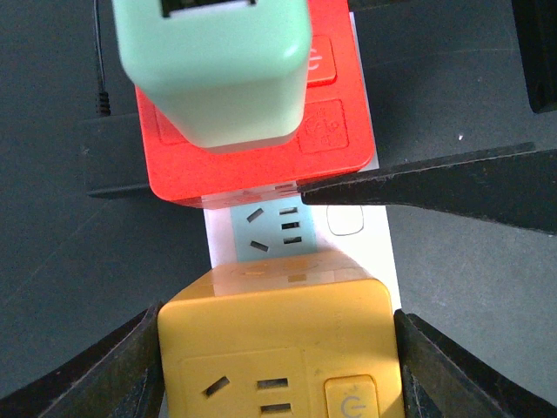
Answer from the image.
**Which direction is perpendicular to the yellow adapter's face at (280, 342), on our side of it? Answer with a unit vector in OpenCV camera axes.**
[-0.02, -0.06, -1.00]

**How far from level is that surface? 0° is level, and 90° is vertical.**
3 deg

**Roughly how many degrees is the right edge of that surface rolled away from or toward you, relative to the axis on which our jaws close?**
0 deg

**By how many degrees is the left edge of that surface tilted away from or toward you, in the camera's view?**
1 deg away from me

